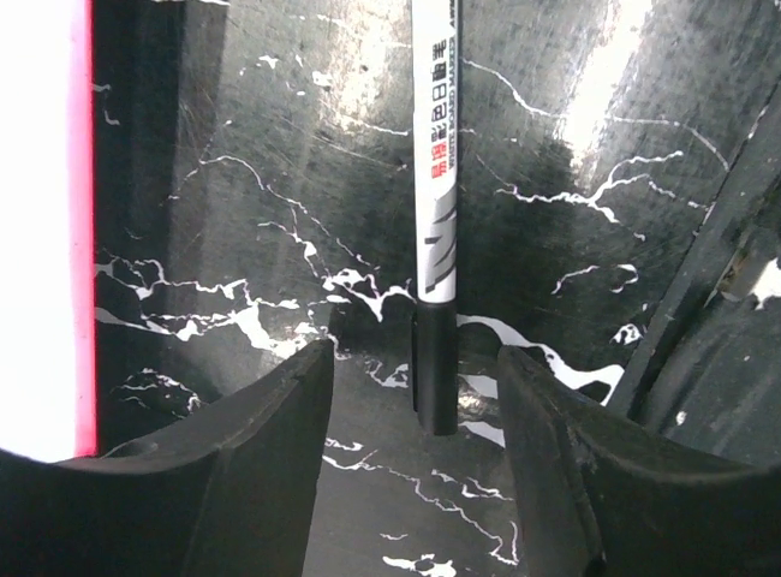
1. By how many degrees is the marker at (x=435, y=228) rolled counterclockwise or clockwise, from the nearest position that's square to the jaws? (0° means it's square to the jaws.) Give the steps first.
Ends: upper (x=438, y=0); lower (x=432, y=435)
Axis, lower to upper (right, down, forward): [-0.02, -0.93, -0.36]
Fingers: [0.04, -0.76, 0.65]
Result: 0 degrees
